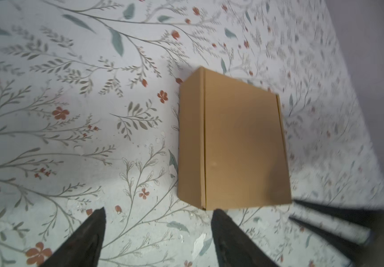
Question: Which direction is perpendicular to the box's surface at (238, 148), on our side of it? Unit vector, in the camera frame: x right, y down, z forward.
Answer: x=0.54, y=-0.17, z=-0.83

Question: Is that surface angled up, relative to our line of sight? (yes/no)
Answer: yes

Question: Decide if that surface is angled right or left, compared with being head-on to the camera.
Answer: right

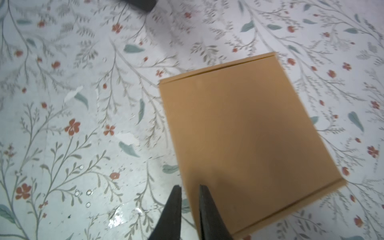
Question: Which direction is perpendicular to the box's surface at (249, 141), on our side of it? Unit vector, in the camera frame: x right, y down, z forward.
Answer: x=0.11, y=-0.26, z=-0.96

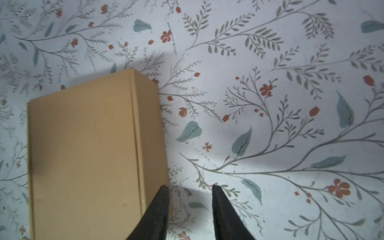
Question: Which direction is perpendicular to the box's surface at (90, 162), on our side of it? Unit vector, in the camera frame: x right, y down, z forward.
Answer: x=-0.22, y=-0.05, z=-0.97

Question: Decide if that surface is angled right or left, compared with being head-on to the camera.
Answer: left

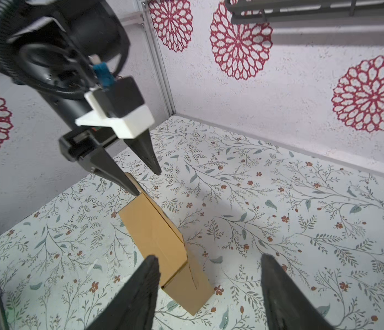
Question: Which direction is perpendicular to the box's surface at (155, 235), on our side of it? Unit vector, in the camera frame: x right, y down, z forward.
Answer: x=-0.26, y=-0.67, z=-0.69

